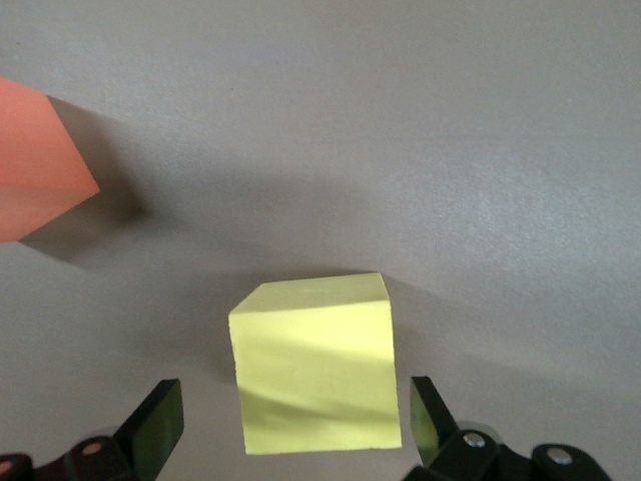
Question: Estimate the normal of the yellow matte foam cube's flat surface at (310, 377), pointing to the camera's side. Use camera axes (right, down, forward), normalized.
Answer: [-0.08, 0.09, -0.99]

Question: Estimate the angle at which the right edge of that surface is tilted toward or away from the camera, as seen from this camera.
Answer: toward the camera by 6 degrees

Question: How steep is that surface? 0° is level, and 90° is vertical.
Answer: 0 degrees

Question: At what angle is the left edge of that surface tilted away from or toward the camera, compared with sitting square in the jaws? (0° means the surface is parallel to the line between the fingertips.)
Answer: away from the camera by 5 degrees

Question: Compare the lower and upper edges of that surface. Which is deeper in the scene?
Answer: the lower edge

